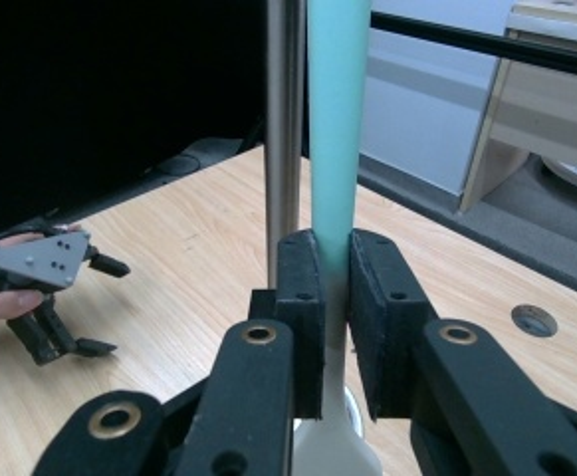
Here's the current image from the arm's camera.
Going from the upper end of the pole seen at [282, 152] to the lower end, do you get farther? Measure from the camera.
yes
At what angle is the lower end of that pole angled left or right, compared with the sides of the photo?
left by 2 deg
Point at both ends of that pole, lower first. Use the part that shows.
[277, 288] and [288, 0]
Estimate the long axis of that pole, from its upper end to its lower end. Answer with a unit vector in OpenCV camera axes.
[-0.04, 0.77, 0.64]
